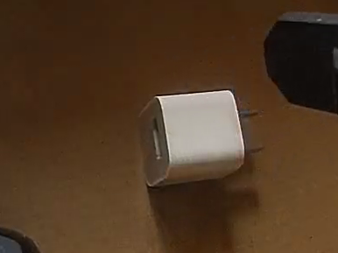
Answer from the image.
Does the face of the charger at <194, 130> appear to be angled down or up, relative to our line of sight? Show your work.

Normal (right, down, forward): [0.32, -0.26, -0.91]
Result: Up

